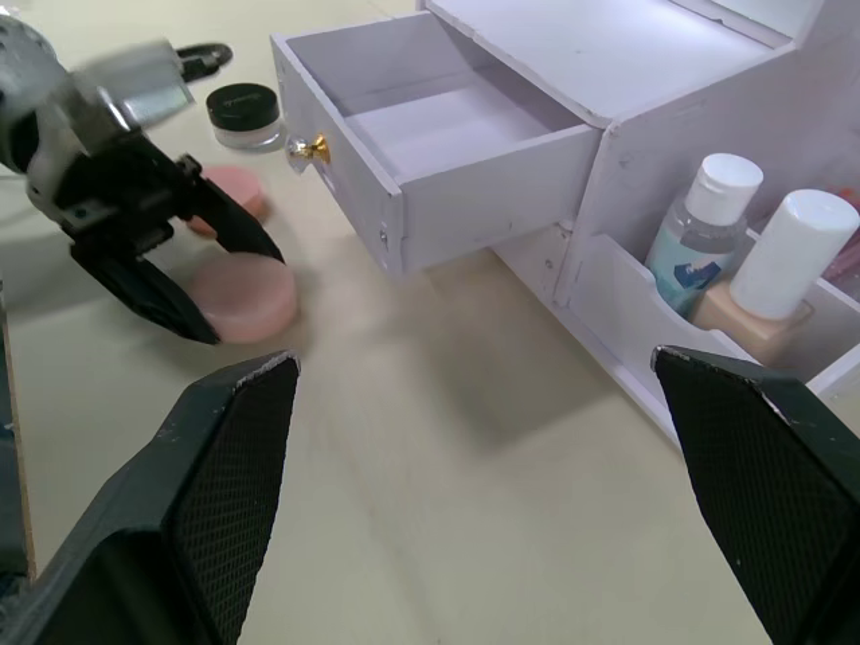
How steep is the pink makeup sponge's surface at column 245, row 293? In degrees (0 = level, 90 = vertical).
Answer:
8°
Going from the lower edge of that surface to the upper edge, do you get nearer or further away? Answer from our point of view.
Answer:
further away
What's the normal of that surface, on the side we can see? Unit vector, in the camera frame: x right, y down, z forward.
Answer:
x=0.15, y=-0.58, z=-0.80
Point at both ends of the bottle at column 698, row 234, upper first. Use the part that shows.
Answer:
column 740, row 157 and column 660, row 304
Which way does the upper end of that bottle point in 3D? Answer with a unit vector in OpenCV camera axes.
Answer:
x=0.11, y=-0.72, z=-0.68
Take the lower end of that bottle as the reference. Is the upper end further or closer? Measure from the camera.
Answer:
closer
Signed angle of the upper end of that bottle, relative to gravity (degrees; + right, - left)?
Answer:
0
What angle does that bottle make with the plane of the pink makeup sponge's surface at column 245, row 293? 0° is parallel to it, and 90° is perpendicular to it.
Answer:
79°
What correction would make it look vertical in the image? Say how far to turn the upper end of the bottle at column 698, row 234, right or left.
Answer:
turn it left by 29°
